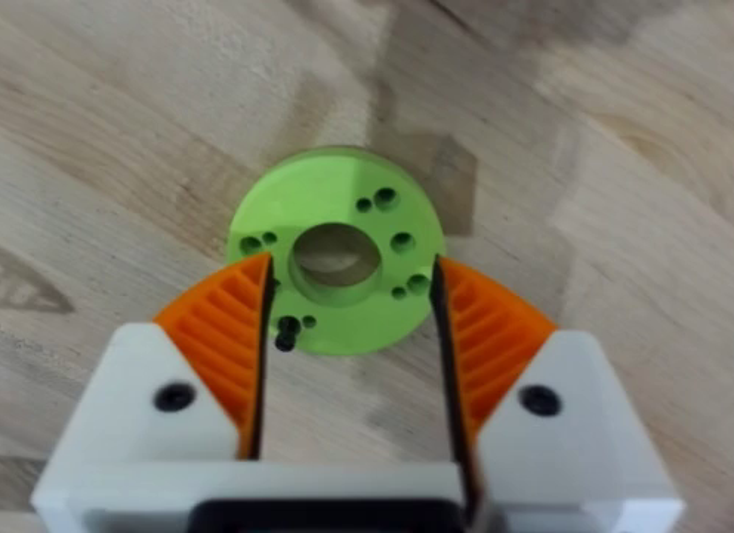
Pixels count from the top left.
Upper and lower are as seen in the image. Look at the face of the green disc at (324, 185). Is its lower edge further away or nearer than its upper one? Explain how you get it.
Normal (right, down, forward): (-0.02, 0.39, -0.92)
Result: Further away
